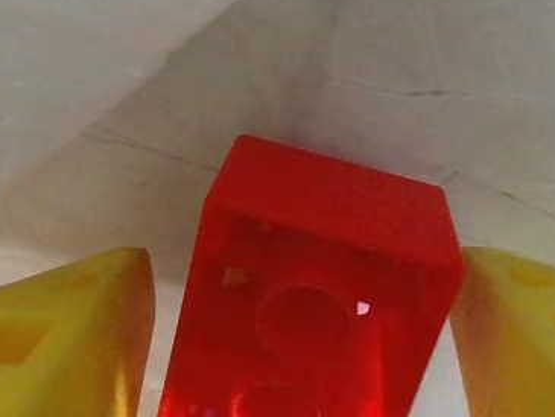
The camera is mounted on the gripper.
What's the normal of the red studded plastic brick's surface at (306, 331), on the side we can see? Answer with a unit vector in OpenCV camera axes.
[-0.15, 0.51, -0.85]
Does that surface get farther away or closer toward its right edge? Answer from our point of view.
closer
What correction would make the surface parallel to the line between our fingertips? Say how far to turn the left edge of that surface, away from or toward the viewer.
turn it 7 deg toward the viewer
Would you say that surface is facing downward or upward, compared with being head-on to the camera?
downward
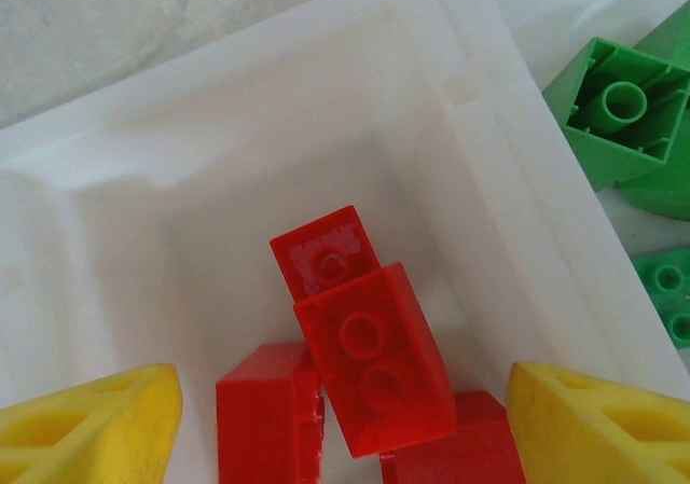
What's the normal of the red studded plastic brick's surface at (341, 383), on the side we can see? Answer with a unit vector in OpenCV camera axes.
[-0.08, -0.08, -0.99]
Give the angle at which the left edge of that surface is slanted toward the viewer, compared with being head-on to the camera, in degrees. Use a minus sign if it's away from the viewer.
-5
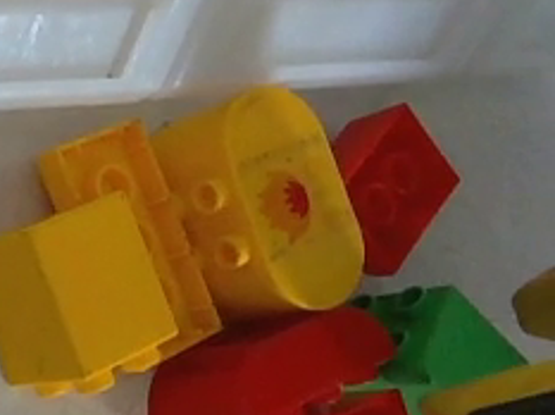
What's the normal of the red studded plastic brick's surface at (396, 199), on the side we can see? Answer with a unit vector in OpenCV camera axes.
[0.67, -0.30, -0.68]
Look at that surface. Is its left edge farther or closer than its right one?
closer
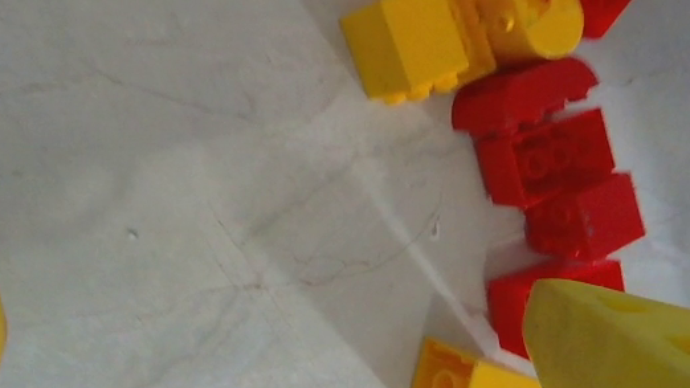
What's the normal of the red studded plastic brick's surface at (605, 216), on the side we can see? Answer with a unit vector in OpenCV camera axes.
[0.49, 0.05, -0.87]
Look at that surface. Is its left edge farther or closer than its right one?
closer
